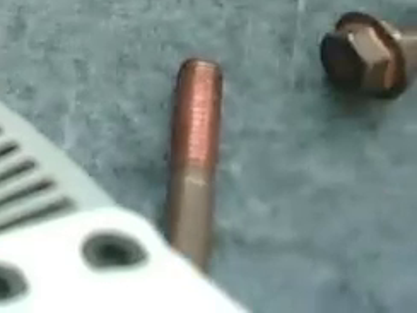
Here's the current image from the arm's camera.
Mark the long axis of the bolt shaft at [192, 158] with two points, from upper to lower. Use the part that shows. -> [197, 58] and [187, 265]
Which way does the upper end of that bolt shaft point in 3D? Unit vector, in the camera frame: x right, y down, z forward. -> x=0.09, y=-0.91, z=0.40
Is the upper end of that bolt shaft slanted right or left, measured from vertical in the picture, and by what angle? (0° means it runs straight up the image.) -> Right by 3 degrees.
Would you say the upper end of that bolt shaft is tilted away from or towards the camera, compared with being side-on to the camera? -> Away.
